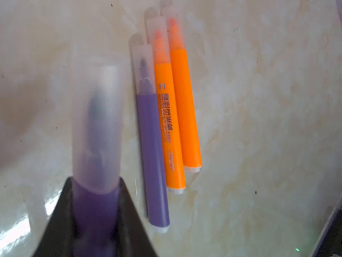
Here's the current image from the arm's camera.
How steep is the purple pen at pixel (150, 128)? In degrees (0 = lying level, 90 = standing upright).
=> 2°
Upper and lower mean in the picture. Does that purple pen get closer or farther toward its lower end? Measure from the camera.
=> farther
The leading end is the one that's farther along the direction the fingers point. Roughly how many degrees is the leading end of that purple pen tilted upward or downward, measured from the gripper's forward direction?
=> 59° up
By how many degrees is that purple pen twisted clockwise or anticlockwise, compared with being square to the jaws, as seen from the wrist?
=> 5° anticlockwise
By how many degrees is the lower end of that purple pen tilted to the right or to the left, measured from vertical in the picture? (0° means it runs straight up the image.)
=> 5° right
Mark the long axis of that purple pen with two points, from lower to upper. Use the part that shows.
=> (159, 232) and (142, 44)
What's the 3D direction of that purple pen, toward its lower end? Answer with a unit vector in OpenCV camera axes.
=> x=0.06, y=0.98, z=0.21
